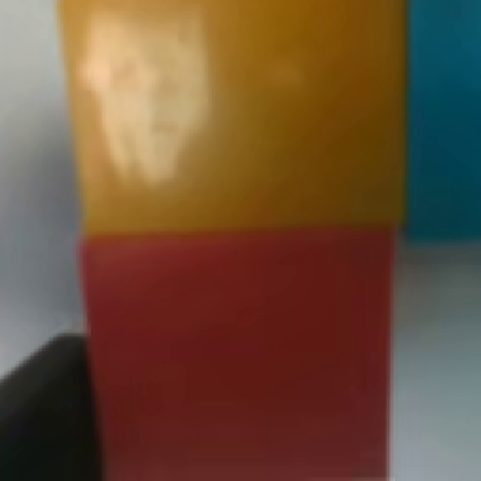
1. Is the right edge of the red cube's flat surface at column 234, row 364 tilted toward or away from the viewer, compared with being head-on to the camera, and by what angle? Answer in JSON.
{"direction": "toward", "degrees": 3}
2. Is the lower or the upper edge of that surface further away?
lower
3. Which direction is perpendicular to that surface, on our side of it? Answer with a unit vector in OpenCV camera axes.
x=-0.04, y=0.34, z=-0.94
